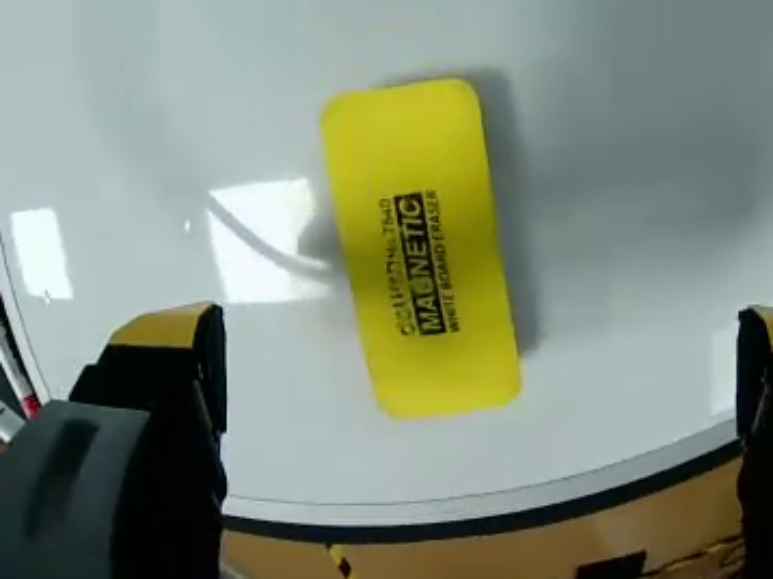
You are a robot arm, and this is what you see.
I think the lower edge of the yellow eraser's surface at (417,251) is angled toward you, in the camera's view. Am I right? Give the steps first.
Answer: Normal (right, down, forward): [-0.13, 0.31, -0.94]
Result: No
